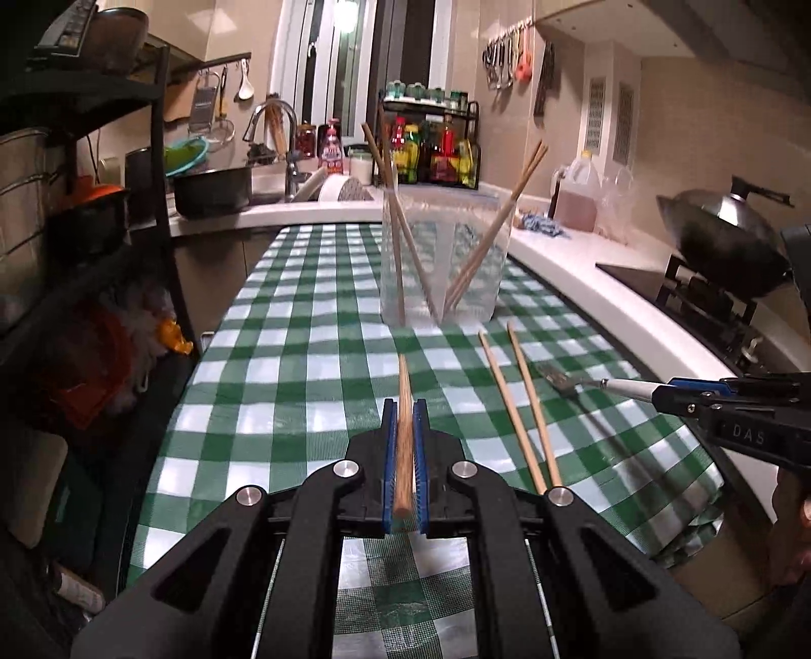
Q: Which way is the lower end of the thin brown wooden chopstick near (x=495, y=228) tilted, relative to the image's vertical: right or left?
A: Left
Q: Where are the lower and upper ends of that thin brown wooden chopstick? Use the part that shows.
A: (x=443, y=312) and (x=544, y=144)
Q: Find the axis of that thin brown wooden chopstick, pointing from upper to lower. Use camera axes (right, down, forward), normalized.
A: (-0.47, 0.80, 0.38)
